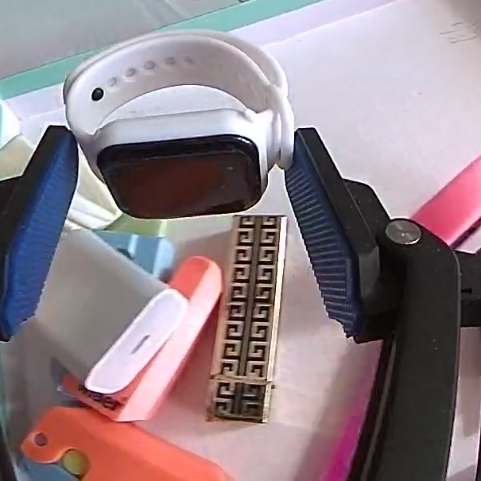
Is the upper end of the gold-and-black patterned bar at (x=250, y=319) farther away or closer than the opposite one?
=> farther away
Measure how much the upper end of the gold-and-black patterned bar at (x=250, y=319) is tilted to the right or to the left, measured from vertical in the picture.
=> 7 degrees right
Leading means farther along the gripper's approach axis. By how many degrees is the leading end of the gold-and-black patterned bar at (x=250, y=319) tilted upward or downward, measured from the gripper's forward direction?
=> 30 degrees up
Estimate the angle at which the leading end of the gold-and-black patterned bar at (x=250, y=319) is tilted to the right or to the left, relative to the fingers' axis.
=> 11 degrees right
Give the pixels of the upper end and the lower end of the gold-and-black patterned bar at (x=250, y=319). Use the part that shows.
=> (x=262, y=213) and (x=235, y=423)
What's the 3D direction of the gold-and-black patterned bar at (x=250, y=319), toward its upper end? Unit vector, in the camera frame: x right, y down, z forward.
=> (0.10, -0.94, 0.32)
